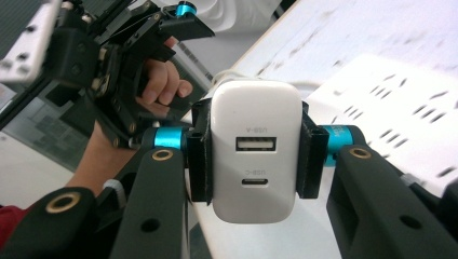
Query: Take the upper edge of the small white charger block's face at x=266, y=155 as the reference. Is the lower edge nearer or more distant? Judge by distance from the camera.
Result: More distant
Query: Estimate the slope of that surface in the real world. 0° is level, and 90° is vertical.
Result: 70 degrees
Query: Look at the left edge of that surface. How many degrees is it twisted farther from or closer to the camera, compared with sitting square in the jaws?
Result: Farther from the camera by 2 degrees
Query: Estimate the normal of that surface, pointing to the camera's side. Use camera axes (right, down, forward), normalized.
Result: x=-0.03, y=0.20, z=-0.98
